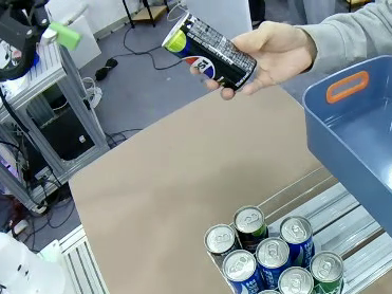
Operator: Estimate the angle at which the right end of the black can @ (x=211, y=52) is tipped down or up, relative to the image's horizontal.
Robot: down by 38 degrees
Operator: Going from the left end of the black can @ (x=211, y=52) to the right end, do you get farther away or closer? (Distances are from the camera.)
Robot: farther away
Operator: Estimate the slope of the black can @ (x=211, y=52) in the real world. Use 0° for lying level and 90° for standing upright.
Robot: 54 degrees
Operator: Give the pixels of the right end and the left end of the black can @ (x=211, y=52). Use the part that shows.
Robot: (x=246, y=80) and (x=175, y=25)
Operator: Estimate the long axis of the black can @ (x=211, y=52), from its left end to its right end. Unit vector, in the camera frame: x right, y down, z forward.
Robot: (0.77, 0.48, 0.42)
